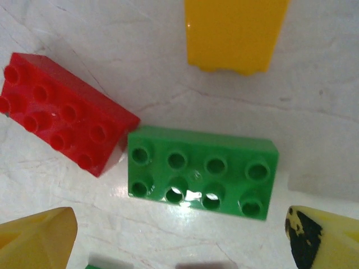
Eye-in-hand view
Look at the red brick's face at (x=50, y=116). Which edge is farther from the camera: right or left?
Left

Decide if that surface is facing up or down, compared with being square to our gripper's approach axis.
Up

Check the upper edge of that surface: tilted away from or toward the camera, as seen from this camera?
Toward

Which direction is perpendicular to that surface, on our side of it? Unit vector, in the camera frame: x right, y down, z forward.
(-0.22, 0.24, -0.95)

